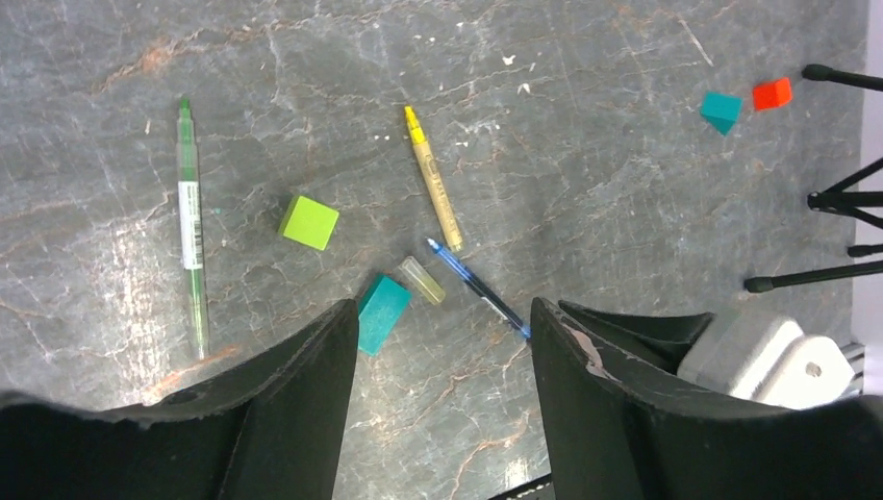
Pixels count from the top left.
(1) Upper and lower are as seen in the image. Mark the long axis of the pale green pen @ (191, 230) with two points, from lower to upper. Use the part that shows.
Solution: (201, 359) and (182, 98)
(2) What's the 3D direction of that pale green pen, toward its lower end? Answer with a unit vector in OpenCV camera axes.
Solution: x=0.01, y=0.99, z=0.11
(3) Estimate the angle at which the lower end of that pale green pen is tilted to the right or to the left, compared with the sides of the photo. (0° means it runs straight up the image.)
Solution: 4° to the right
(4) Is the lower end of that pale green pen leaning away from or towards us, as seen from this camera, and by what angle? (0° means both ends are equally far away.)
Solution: 3° away from us
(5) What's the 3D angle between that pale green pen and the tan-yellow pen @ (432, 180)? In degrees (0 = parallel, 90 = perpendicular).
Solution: 20°
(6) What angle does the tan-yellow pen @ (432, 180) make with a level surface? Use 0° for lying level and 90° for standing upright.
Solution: 3°
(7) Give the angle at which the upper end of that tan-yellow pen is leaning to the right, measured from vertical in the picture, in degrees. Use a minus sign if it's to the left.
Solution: -20
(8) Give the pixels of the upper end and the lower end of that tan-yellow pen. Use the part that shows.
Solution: (406, 106) and (458, 251)
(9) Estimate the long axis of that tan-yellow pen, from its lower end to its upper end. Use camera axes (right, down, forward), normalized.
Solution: x=-0.34, y=-0.92, z=-0.20
